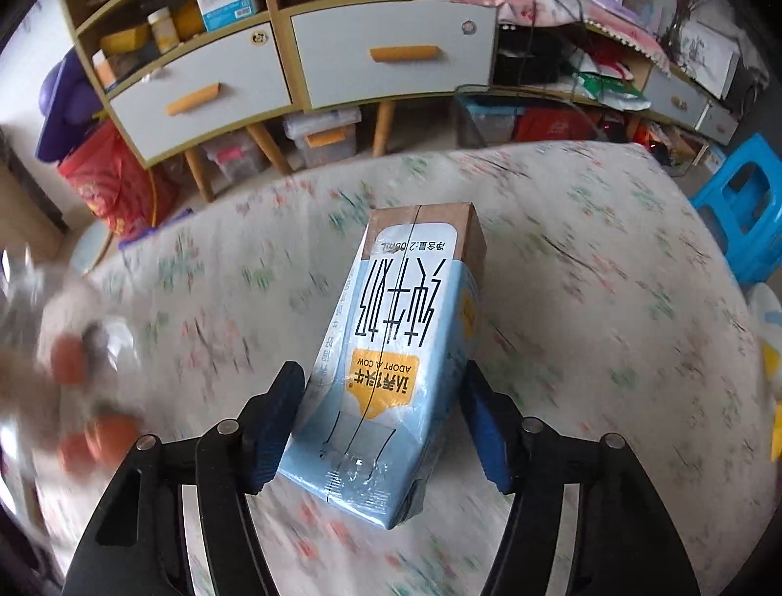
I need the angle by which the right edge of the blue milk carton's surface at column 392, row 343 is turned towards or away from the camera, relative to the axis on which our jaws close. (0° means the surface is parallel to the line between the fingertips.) Towards by 26°.
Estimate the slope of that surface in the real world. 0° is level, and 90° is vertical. 22°.
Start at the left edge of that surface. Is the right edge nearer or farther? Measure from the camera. Nearer.
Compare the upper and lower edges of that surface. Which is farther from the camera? Upper.
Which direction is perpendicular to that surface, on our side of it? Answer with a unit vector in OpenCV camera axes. (-0.40, -0.36, -0.84)
